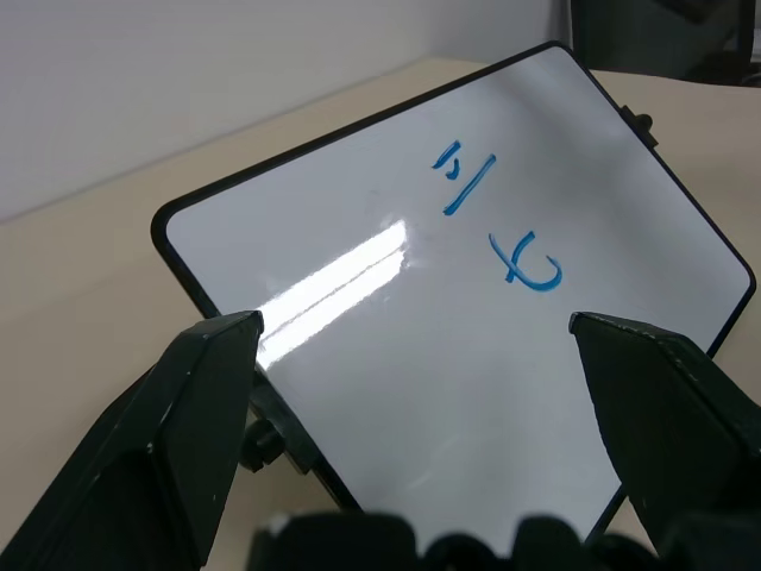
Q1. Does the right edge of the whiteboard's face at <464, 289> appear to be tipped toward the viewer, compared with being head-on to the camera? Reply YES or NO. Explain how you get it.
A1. Normal (right, down, forward): x=0.37, y=-0.36, z=-0.86
Result: NO

